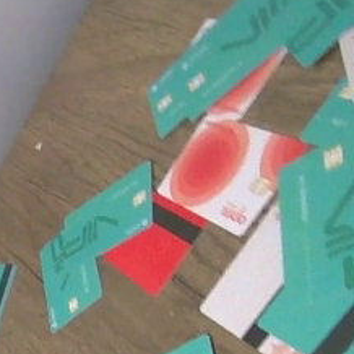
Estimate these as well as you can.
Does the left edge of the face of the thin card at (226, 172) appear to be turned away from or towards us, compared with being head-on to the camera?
Away.
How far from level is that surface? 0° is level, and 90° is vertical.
0°.
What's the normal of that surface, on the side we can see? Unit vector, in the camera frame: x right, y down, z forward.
(-0.69, -0.40, -0.60)
